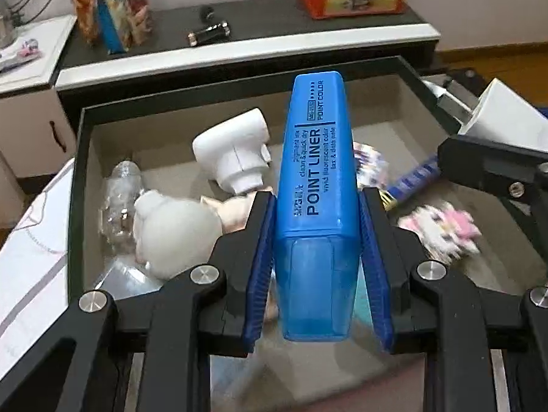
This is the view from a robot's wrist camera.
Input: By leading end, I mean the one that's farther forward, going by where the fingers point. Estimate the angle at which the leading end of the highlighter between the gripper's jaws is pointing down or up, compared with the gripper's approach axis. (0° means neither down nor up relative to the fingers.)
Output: 30 degrees up
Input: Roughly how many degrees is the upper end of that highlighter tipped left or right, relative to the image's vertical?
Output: 0 degrees
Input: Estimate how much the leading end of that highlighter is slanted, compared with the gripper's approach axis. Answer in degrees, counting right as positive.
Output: 1
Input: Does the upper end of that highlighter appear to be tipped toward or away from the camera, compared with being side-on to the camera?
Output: Away from the camera
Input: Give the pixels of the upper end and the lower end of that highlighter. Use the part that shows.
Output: (318, 71) and (318, 342)
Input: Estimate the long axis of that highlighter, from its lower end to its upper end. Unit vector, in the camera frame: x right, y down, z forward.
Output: x=0.07, y=-0.87, z=0.48
